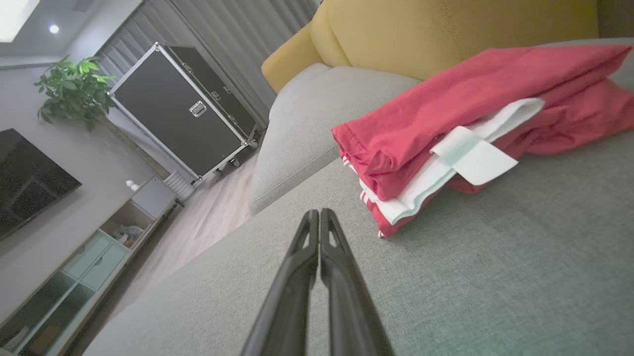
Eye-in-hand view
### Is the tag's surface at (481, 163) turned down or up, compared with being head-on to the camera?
up

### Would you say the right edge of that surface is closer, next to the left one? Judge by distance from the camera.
yep

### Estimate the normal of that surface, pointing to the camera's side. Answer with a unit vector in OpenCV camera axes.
x=-0.74, y=-0.57, z=-0.34

